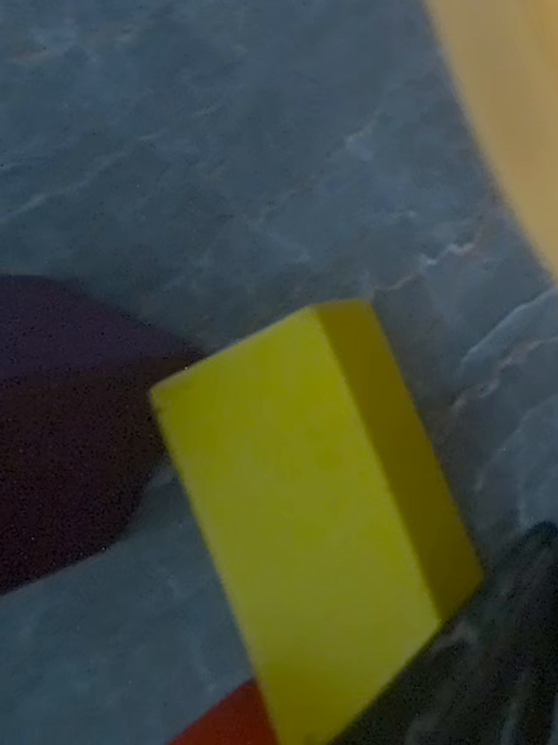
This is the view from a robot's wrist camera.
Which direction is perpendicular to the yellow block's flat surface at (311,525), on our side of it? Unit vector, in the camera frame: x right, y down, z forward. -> (-0.60, 0.10, -0.79)
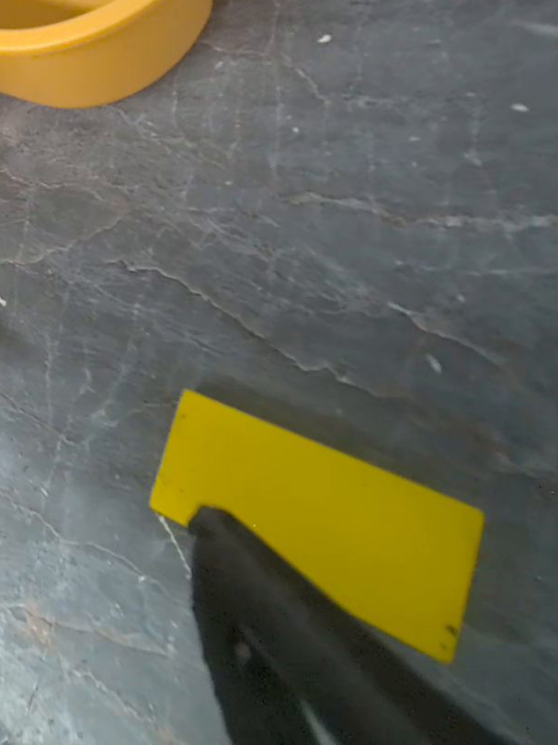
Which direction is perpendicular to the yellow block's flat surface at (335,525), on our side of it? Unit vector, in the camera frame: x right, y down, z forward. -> (0.06, -0.08, -0.99)
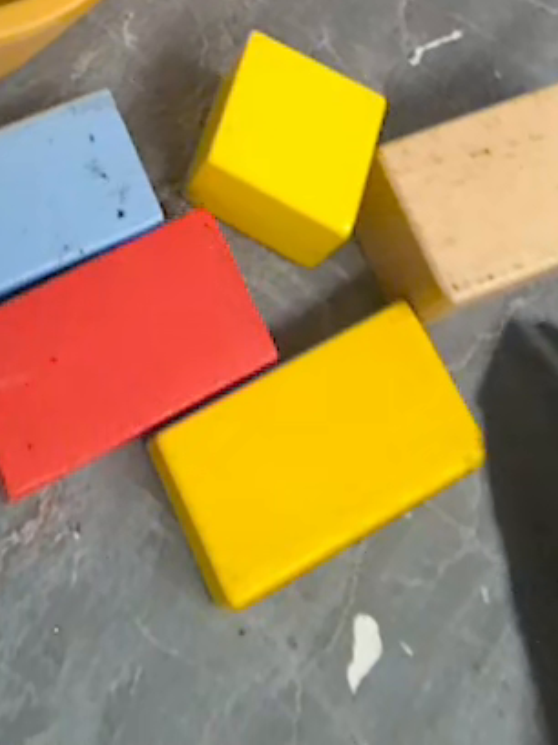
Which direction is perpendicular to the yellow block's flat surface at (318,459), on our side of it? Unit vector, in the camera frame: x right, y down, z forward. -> (0.26, -0.15, -0.95)
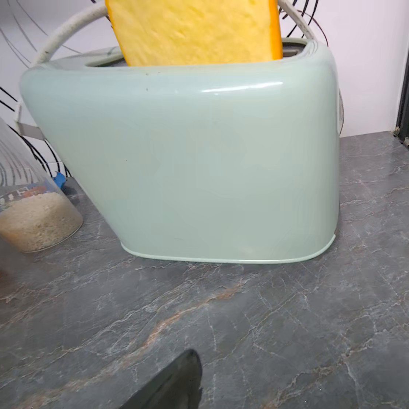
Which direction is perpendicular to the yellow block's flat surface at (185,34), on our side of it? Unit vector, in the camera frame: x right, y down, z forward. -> (-0.43, 0.43, -0.80)
